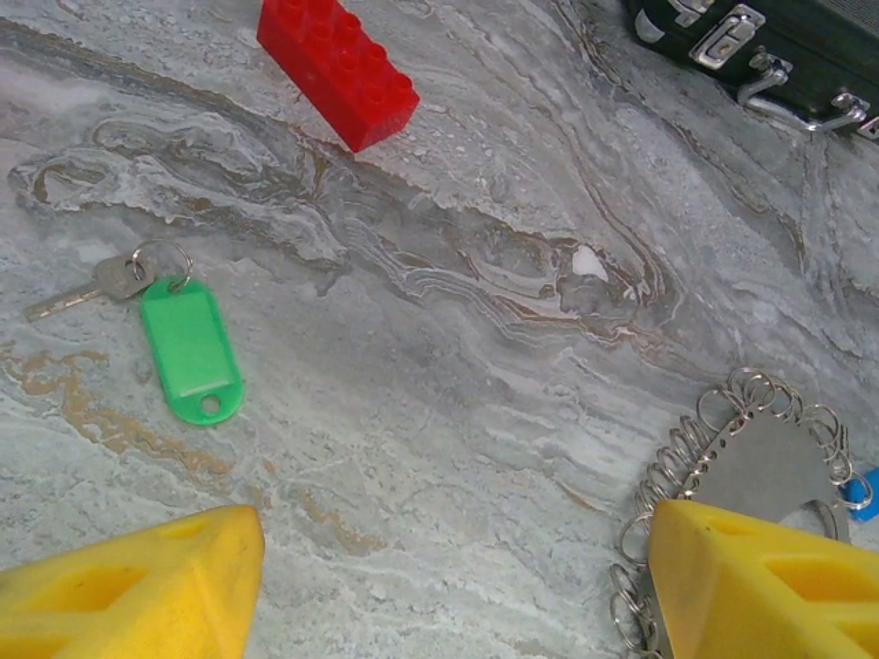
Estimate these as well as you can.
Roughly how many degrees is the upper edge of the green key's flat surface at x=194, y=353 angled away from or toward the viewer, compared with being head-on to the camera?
16 deg away

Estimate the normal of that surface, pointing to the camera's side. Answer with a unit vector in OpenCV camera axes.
[0.48, -0.32, -0.81]

